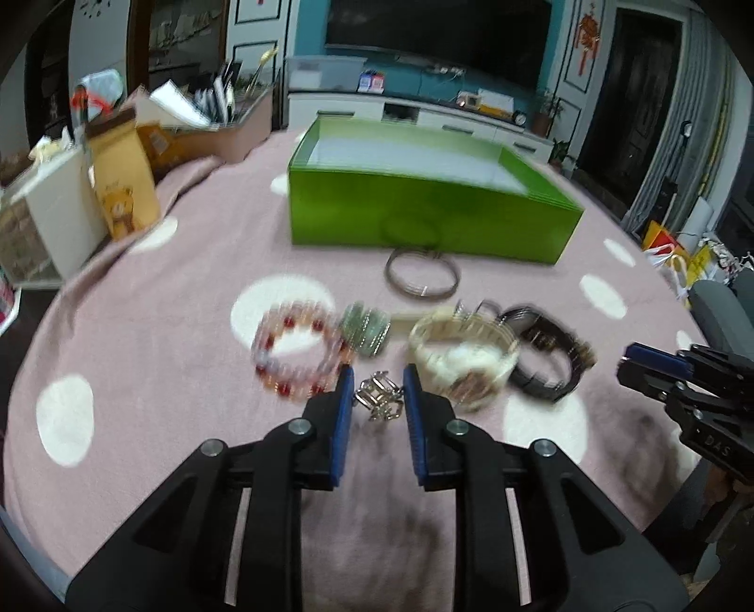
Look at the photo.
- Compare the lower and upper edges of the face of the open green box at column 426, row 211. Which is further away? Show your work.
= Normal (right, down, forward): (0.07, 0.75, -0.65)
Result: lower
